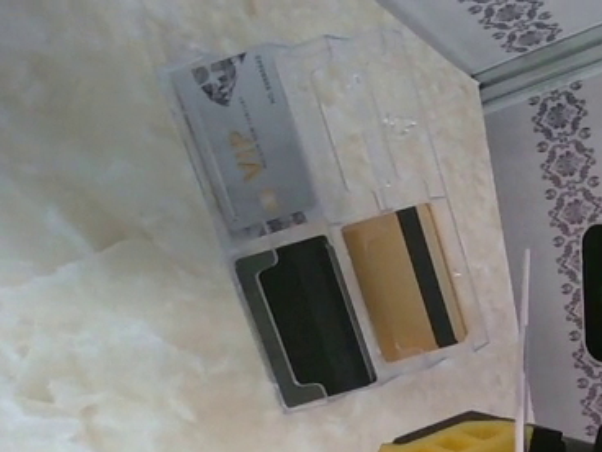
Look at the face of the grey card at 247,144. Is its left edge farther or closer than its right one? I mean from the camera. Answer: farther
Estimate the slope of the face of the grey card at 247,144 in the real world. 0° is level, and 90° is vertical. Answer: 66°
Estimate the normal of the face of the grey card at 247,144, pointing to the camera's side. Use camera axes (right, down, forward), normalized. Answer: x=-0.25, y=-0.03, z=-0.97
